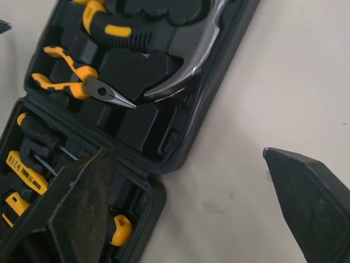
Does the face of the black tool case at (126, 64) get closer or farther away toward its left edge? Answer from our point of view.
Farther away.

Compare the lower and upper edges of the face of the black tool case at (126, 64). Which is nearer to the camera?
The lower edge.

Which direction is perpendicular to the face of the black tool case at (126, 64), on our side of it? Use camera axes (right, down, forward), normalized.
x=-0.40, y=-0.15, z=-0.90

